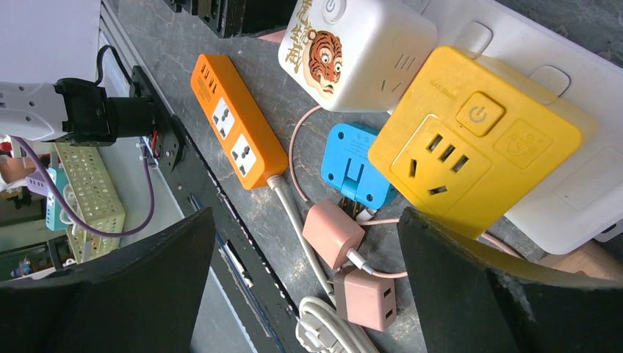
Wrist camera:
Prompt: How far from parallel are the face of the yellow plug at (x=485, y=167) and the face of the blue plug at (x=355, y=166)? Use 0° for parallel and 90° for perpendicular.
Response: 3°

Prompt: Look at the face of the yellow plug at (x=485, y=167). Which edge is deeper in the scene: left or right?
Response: left

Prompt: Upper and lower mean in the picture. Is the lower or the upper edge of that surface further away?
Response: lower

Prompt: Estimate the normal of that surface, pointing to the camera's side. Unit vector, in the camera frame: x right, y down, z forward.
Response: (-0.70, 0.18, -0.69)

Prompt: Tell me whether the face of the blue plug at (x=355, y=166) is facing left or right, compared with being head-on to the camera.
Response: left

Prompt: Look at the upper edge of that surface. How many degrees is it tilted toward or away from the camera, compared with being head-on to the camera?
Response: 8° toward

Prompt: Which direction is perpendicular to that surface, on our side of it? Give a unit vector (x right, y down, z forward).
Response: (-0.68, 0.14, -0.71)

